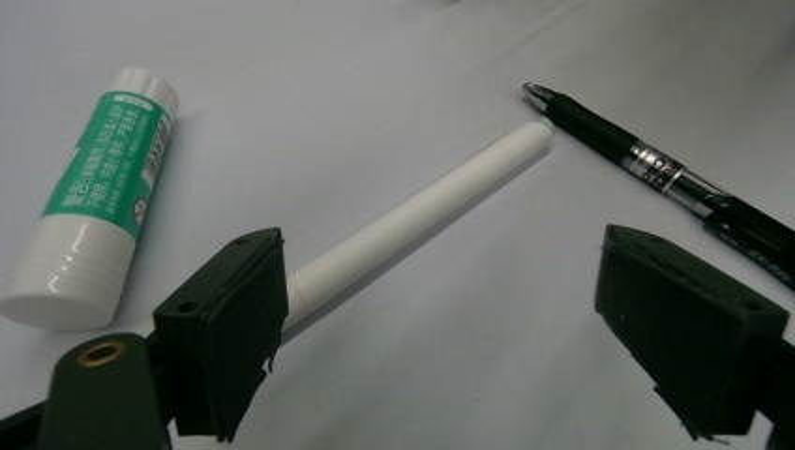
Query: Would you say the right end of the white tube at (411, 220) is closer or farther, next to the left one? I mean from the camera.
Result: farther
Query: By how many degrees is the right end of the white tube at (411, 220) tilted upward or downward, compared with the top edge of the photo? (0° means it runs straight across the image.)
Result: up by 34 degrees
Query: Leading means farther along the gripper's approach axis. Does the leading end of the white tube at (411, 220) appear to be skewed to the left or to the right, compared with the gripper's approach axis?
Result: right
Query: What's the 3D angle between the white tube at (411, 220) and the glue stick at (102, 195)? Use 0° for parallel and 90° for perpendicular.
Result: 55 degrees
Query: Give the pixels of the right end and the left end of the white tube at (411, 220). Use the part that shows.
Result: (551, 124) and (274, 312)
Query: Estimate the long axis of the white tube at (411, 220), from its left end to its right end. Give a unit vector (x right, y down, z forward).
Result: x=0.77, y=-0.52, z=0.37
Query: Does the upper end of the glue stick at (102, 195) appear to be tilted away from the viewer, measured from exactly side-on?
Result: yes
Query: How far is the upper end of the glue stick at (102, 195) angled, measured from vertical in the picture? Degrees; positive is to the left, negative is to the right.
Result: -23
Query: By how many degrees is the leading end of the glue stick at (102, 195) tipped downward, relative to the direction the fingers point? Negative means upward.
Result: -38
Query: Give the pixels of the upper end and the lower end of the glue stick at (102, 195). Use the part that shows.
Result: (153, 74) and (45, 328)
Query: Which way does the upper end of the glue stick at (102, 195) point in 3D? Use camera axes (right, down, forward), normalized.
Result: x=-0.08, y=-0.82, z=0.56
